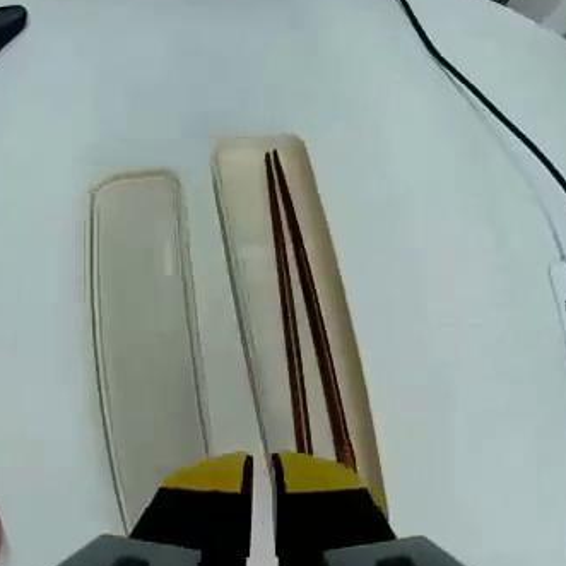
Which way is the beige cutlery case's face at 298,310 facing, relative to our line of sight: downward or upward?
Up
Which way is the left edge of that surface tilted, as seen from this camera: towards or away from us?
Towards
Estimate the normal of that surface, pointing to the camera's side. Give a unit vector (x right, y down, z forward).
x=0.28, y=-0.27, z=-0.92
